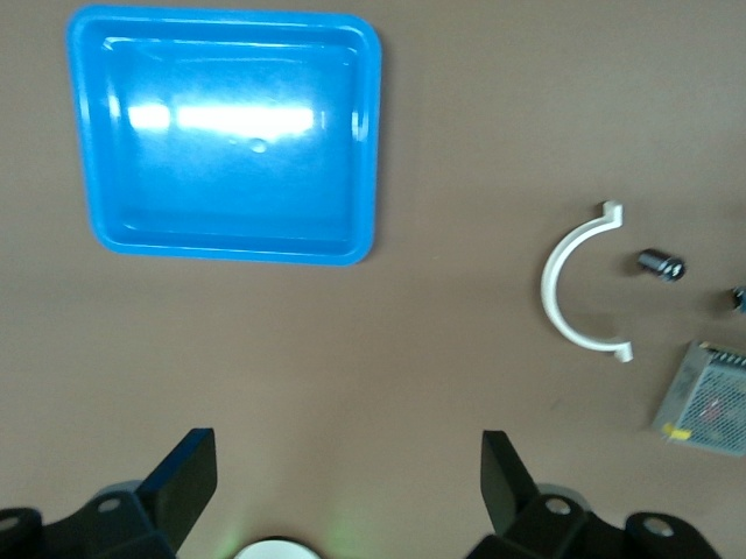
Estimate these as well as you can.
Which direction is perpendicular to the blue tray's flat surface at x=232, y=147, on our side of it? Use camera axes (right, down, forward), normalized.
[-0.04, 0.27, -0.96]
